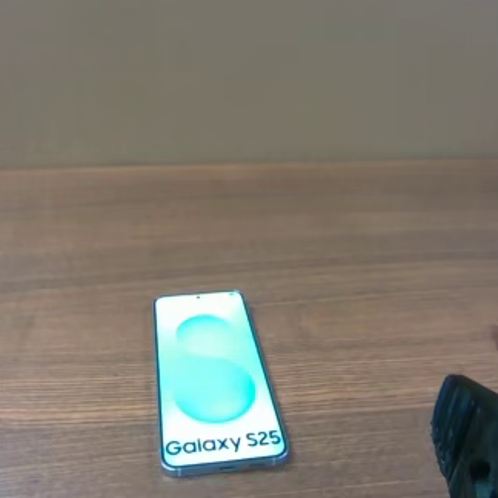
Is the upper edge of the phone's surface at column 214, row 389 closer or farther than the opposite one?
farther

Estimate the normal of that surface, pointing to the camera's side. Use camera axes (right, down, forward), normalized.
[0.02, -0.83, -0.56]

